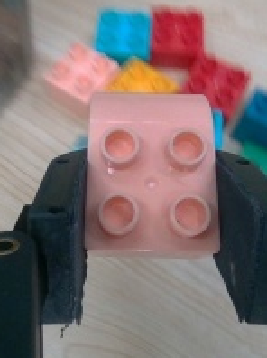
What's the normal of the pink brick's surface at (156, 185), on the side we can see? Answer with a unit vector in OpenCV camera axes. [0.03, -0.15, -0.99]
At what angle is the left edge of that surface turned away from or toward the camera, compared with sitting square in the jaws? 2° away.
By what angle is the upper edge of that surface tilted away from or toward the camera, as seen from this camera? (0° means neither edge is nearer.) 8° away.
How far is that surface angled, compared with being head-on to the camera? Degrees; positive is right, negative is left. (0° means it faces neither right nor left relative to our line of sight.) 5
